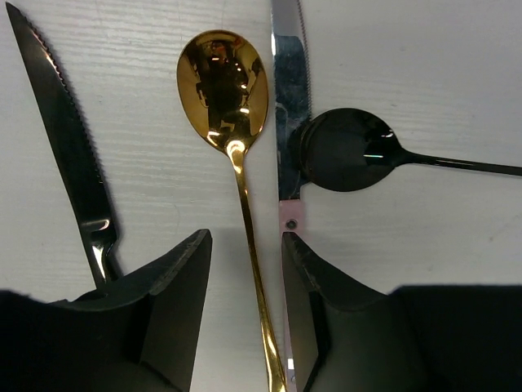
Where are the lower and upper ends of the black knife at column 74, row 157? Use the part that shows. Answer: column 117, row 280 and column 20, row 3
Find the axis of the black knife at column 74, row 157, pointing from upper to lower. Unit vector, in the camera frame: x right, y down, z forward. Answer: x=0.23, y=0.96, z=0.19
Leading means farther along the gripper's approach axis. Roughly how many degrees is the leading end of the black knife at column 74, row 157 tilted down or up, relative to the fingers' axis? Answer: Up by 51°.
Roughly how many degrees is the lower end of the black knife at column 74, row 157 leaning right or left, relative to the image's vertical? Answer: Right by 19°.
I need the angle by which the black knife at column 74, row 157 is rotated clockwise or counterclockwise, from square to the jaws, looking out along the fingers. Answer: Counterclockwise by 17°.
